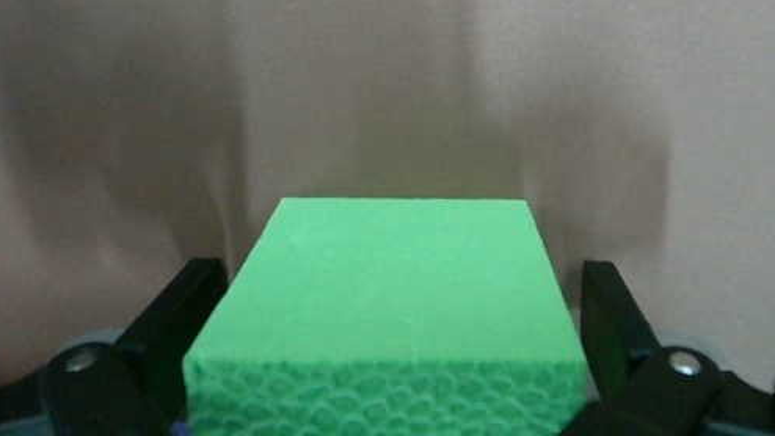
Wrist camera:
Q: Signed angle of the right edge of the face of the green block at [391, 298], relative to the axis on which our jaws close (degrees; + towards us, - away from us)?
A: -2
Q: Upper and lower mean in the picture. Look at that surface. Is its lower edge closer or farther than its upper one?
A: closer
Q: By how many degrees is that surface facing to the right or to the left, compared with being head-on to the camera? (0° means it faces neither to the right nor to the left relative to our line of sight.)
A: to the left by 1°
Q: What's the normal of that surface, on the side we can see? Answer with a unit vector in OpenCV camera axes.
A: [-0.01, -0.89, -0.45]
